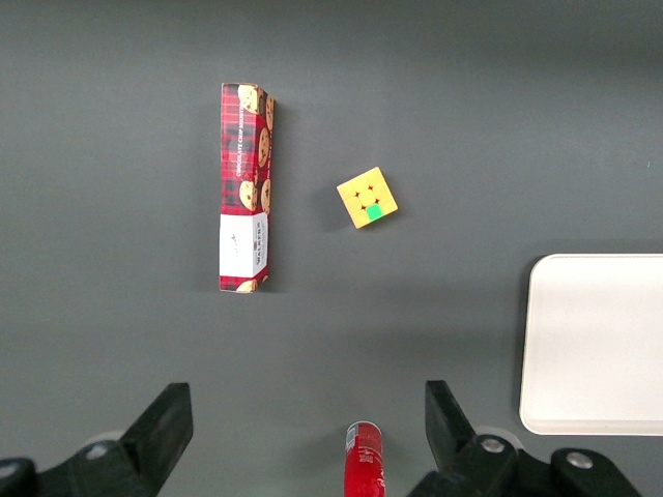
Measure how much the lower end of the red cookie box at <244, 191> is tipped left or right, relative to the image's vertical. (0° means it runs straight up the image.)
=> Left by 1°.
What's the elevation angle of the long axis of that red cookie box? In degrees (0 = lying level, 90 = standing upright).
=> 0°.
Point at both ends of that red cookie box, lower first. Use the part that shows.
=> <243, 292> and <245, 83>
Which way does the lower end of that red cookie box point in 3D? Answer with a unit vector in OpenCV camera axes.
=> [-0.04, 0.99, 0.15]
